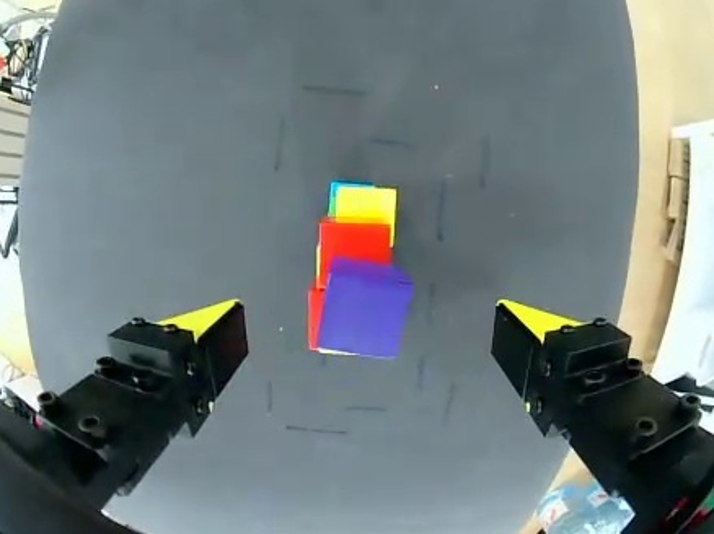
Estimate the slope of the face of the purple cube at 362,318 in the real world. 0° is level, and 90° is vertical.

5°.

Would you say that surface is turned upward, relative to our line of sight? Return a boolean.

False

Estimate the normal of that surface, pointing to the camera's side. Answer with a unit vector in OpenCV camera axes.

(-0.01, 0.29, -0.96)

